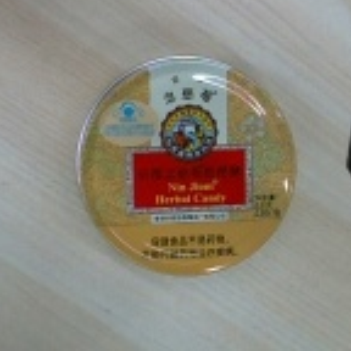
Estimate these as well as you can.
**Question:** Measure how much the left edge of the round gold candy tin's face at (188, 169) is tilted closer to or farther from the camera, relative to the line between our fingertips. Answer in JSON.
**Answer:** {"direction": "closer", "degrees": 2}

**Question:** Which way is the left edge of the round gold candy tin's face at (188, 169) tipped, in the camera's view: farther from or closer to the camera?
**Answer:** Closer.

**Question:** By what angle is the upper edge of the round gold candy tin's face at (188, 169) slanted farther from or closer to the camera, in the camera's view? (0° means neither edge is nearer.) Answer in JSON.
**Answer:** {"direction": "closer", "degrees": 14}

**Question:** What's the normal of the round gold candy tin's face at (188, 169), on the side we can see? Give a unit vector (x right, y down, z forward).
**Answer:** (0.17, 0.24, -0.95)

